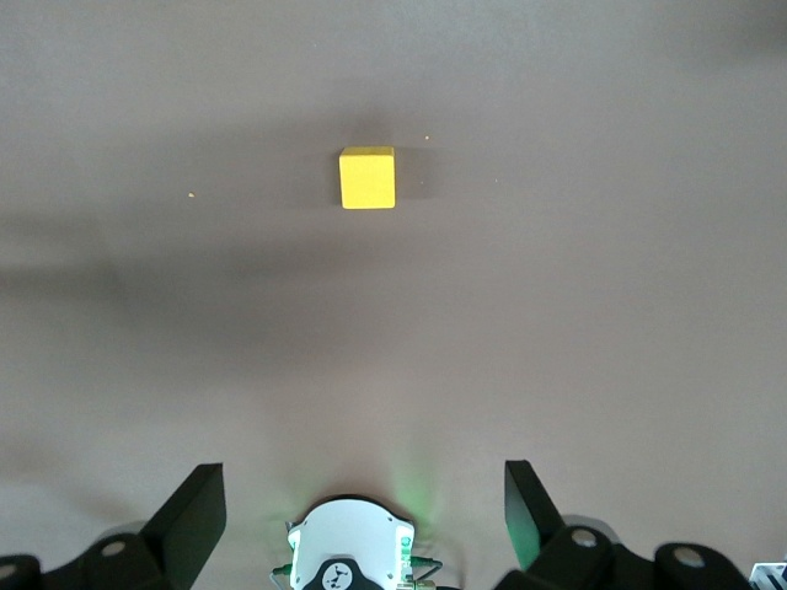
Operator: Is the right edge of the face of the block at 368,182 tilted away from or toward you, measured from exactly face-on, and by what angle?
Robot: 4° toward
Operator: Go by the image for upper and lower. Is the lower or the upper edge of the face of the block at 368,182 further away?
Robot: lower
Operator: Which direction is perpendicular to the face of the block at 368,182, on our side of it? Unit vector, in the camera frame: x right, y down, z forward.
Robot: x=-0.01, y=0.42, z=-0.91
